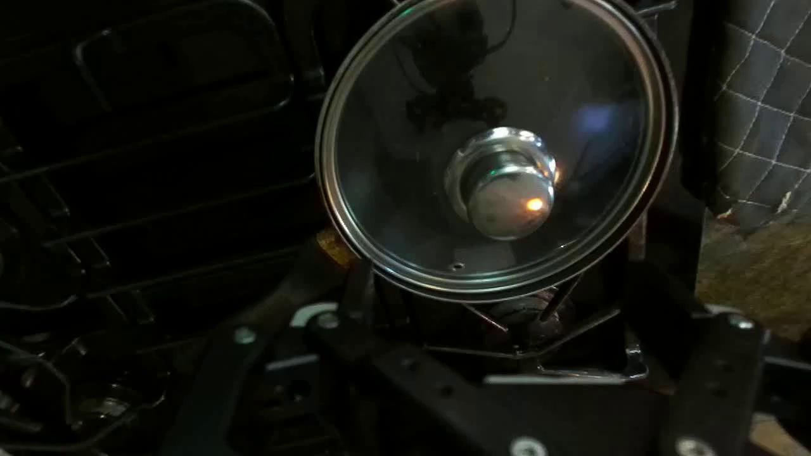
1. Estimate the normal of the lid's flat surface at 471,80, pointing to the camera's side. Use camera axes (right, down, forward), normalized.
(0.06, 0.59, -0.81)
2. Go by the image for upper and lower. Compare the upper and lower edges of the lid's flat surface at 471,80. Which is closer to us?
The upper edge.
